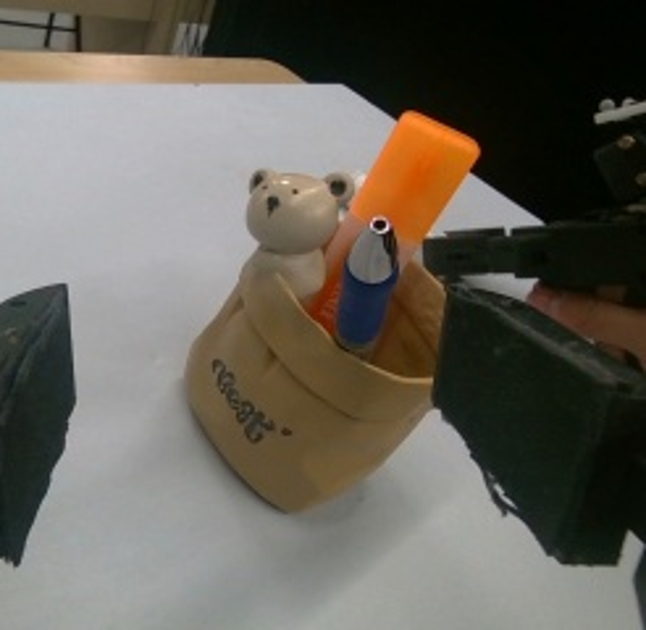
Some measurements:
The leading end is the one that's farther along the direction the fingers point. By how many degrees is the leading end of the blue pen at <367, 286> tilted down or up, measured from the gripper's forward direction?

43° down.

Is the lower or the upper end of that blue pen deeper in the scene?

Lower.

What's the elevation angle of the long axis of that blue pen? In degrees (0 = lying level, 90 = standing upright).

57°.

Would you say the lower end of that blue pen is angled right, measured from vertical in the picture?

No.

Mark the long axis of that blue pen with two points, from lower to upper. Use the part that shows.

<350, 353> and <385, 217>

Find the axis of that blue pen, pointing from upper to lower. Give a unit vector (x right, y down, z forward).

(-0.05, 0.42, 0.91)

